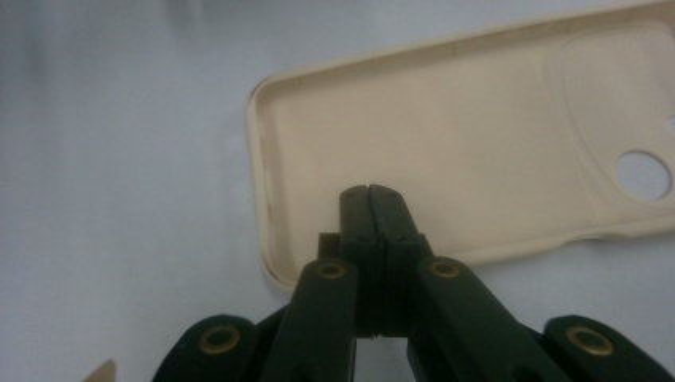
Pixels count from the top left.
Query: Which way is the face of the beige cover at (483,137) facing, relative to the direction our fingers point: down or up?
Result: up
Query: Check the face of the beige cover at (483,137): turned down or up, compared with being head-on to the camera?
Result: up
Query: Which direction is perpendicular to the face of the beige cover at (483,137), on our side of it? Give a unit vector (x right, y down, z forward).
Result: [-0.10, -0.29, -0.95]
